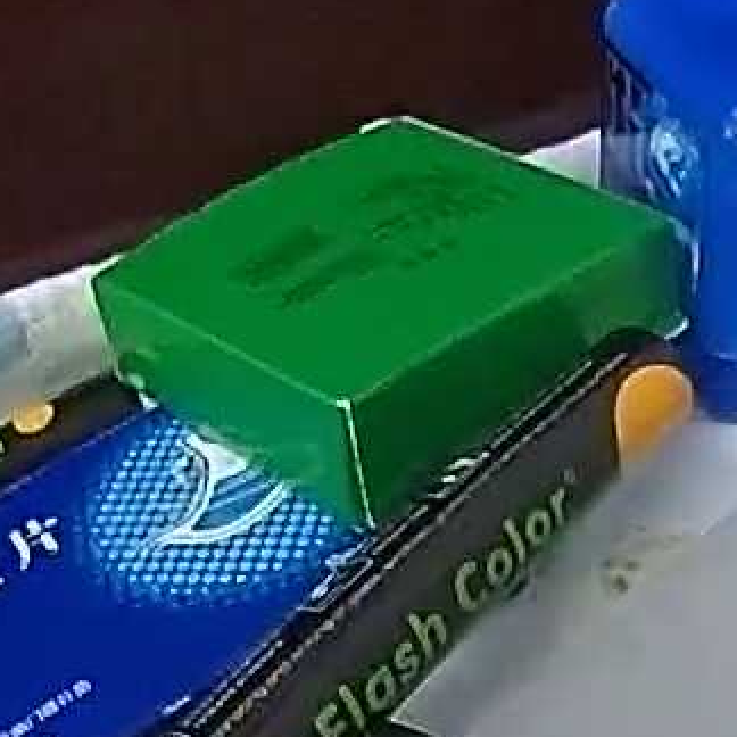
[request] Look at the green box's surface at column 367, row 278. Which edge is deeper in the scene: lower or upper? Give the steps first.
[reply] Normal (right, down, forward): [-0.12, -0.81, -0.58]
Result: upper
